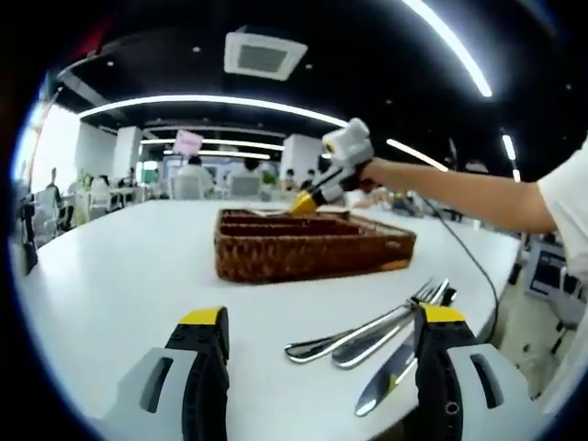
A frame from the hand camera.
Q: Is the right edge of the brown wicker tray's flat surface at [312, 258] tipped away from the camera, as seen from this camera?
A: yep
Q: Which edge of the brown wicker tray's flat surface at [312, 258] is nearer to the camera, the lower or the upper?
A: upper
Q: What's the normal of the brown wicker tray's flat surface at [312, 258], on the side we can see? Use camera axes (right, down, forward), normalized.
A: x=0.35, y=0.12, z=-0.93
